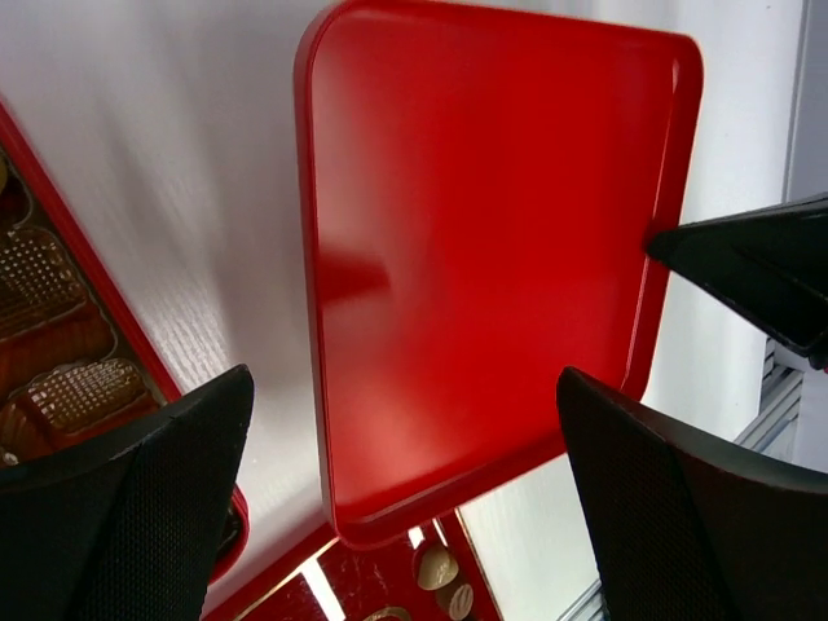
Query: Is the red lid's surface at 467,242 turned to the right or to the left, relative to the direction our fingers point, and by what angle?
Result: 35° to the right
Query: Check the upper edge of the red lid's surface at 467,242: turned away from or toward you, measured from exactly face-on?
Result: toward me
